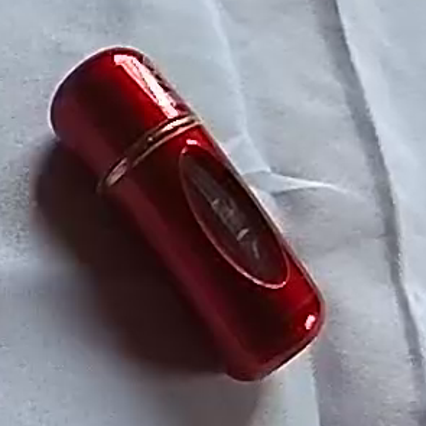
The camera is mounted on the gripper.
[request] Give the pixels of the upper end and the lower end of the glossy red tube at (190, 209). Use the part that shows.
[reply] (86, 58) and (285, 365)
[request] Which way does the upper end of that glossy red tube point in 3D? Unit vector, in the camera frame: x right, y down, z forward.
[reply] [-0.56, -0.82, 0.10]
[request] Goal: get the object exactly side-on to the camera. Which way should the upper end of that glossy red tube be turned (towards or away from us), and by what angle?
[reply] Turn it 7 deg towards us.
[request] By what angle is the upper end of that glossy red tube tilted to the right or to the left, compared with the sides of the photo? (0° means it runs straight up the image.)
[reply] 33 deg left.
